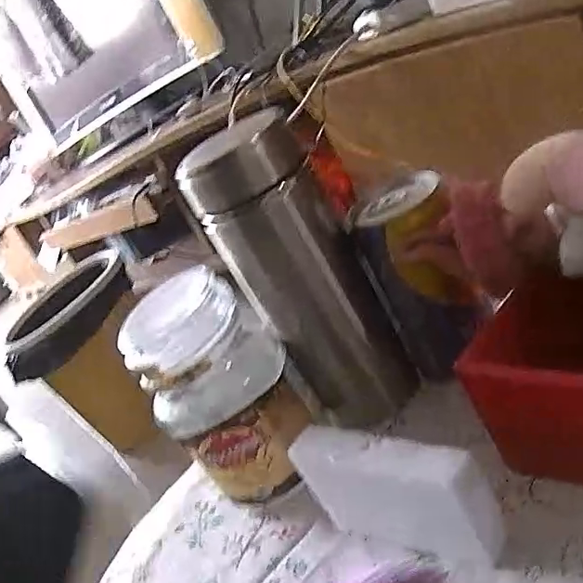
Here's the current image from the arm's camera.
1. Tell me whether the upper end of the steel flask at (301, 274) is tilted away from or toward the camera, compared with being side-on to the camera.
toward
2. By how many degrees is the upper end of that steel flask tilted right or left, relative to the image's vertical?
27° left
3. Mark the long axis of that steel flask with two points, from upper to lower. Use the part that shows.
(226, 125) and (379, 424)
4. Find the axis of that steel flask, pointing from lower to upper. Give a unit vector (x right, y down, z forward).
[-0.44, -0.81, -0.39]
